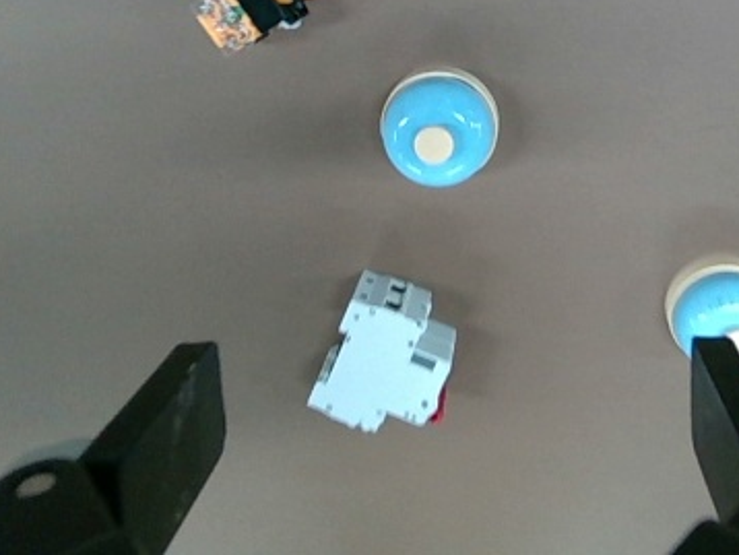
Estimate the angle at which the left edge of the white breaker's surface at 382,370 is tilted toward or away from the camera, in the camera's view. 7° away from the camera
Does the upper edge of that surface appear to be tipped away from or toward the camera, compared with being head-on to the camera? toward the camera
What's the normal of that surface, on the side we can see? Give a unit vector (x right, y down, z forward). (-0.13, 0.44, -0.89)
